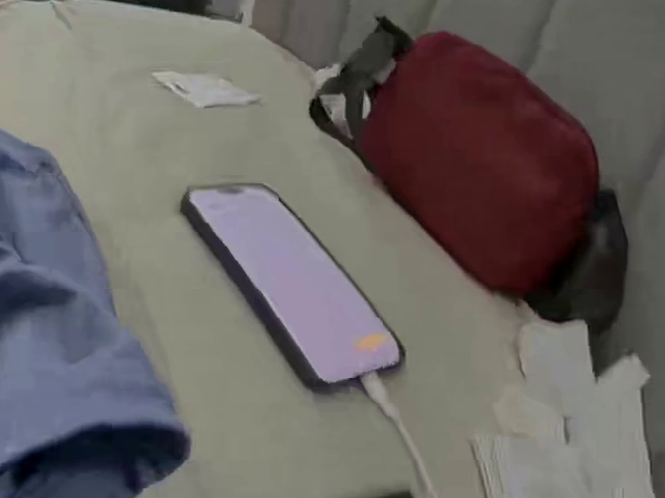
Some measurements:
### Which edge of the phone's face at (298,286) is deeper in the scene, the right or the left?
Right.

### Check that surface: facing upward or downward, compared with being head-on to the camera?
Up.

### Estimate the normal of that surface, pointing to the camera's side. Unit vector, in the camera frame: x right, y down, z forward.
[0.44, -0.76, -0.48]

